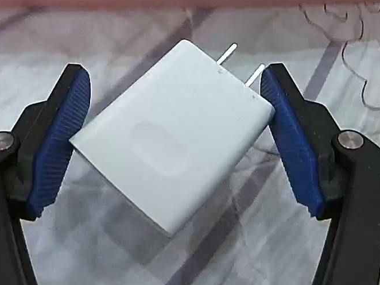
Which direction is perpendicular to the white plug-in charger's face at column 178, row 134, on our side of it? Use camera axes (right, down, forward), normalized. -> (0.08, -0.20, -0.98)
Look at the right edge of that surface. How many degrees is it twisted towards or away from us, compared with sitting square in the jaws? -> away from us by 1°
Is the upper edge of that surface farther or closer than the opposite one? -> farther
